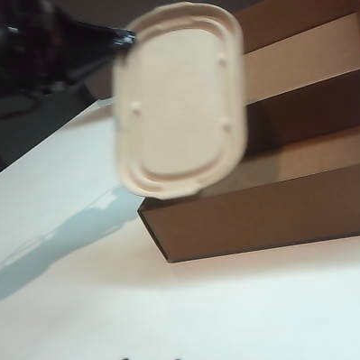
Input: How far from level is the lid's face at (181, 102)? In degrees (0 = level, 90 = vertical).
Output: 40 degrees
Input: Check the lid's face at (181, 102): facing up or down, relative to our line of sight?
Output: Up
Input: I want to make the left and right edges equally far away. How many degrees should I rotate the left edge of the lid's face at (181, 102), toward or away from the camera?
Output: Turn it 43 degrees toward the camera
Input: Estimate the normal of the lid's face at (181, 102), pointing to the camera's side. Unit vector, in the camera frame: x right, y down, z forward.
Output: [-0.63, -0.25, -0.73]
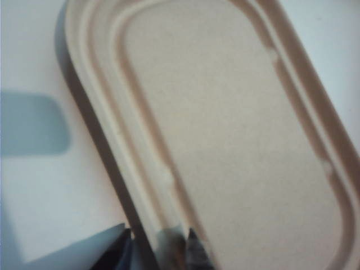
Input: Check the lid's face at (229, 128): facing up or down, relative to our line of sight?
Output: Up
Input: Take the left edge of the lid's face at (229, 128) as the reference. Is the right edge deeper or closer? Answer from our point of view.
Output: Deeper
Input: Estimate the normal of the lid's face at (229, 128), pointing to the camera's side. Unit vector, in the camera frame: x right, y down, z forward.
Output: [0.34, -0.19, -0.92]
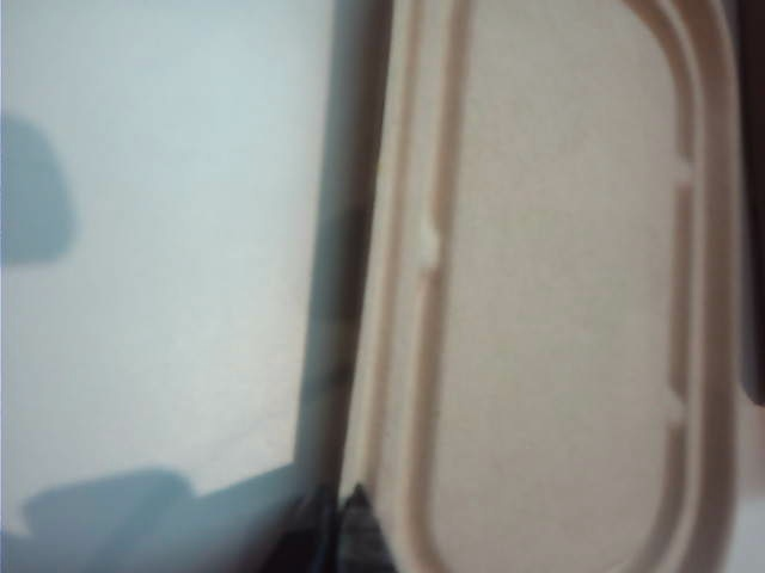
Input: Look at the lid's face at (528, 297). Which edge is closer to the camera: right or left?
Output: Left
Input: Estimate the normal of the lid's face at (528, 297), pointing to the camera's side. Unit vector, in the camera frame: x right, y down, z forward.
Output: [0.50, -0.05, -0.86]
